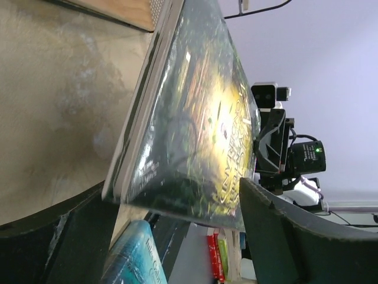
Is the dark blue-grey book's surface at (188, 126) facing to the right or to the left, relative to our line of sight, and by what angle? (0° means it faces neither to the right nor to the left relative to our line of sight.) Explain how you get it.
Normal (right, down, forward): [0.88, 0.04, -0.48]
Result: Right by 61°
